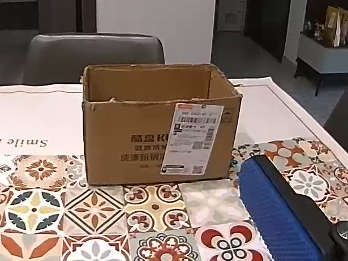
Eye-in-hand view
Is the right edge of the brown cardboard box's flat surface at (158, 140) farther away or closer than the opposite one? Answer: Farther away.
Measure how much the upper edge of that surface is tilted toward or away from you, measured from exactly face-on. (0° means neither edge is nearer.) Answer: Toward me by 34 deg.
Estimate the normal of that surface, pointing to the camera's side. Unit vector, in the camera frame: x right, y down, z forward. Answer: x=0.20, y=0.53, z=-0.83
